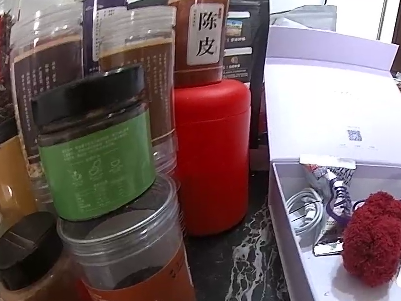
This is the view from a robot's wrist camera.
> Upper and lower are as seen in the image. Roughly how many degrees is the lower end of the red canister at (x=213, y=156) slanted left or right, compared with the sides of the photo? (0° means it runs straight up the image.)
0°
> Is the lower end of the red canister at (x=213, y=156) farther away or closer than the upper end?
farther away
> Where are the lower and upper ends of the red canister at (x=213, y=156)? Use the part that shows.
(x=216, y=234) and (x=216, y=80)
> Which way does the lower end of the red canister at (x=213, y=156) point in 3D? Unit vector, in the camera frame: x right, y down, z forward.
x=0.05, y=0.95, z=0.31
